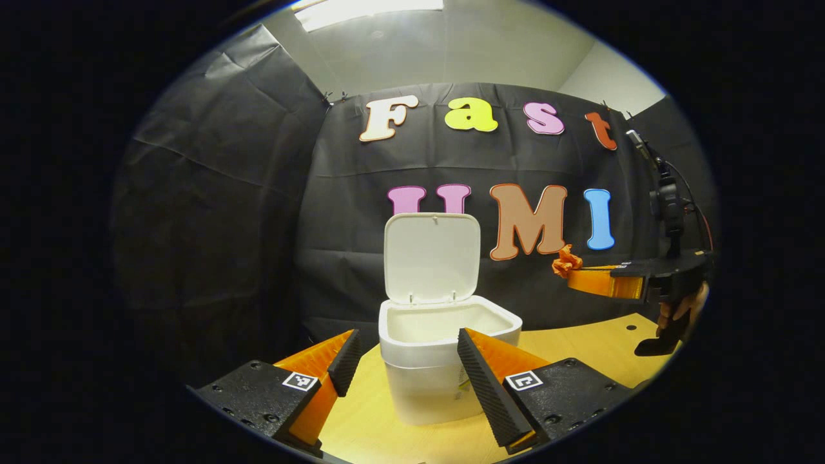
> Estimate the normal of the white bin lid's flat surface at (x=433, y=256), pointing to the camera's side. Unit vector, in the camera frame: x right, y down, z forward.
(0.12, 0.06, -0.99)
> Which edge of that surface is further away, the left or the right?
Right.
